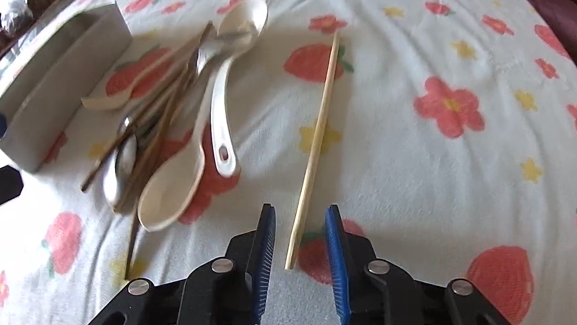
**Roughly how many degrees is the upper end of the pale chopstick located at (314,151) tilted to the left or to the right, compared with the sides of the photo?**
right by 12°

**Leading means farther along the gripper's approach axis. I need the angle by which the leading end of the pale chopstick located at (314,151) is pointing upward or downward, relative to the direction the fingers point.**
up by 42°

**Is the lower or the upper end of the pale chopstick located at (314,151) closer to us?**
lower

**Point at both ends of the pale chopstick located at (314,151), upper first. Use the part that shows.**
(338,32) and (288,270)

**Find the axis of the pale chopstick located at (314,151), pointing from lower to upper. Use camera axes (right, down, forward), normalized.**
[0.22, -0.85, 0.48]

